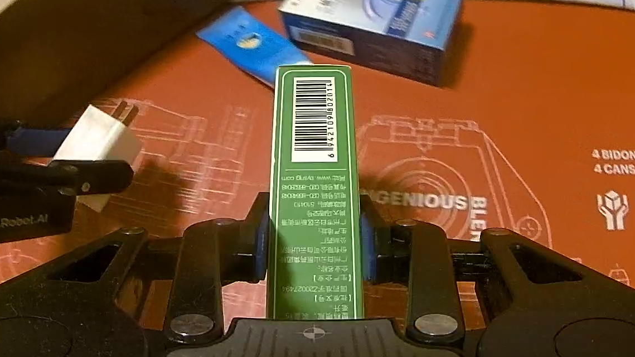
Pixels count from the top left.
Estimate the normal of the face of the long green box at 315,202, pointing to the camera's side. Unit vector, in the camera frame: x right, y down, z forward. [0.00, -0.38, -0.93]
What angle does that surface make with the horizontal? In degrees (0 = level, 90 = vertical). 9°
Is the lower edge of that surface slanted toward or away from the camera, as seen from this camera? toward
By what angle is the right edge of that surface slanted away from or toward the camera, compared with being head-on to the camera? 0°
